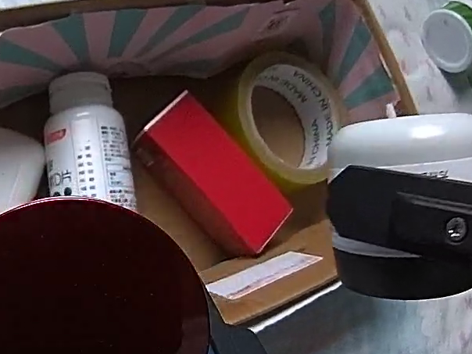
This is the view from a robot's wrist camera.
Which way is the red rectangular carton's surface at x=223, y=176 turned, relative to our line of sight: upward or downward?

up

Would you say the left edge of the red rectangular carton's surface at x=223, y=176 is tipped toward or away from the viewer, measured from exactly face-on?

toward

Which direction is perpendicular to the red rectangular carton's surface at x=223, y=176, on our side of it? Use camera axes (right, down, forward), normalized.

[0.45, -0.20, -0.87]

